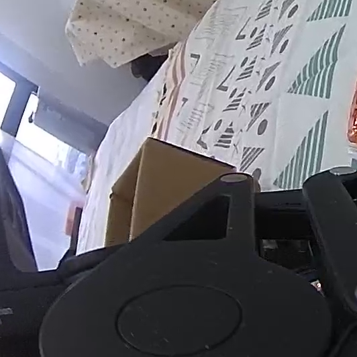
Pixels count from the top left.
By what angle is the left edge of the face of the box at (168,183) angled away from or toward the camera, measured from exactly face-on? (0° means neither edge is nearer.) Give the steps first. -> Normal (right, down, forward): (0.22, -0.34, -0.91)
Result: 13 degrees toward
